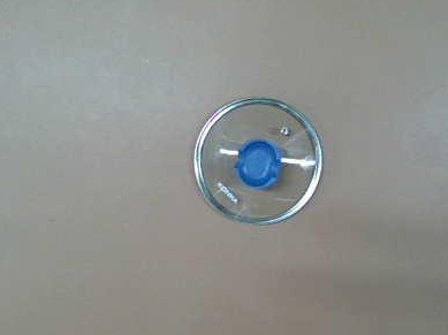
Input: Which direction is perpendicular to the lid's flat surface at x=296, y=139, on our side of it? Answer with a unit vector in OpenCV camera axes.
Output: [-0.06, 0.04, -1.00]
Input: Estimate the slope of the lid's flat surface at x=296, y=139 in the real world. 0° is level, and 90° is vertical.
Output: 0 deg
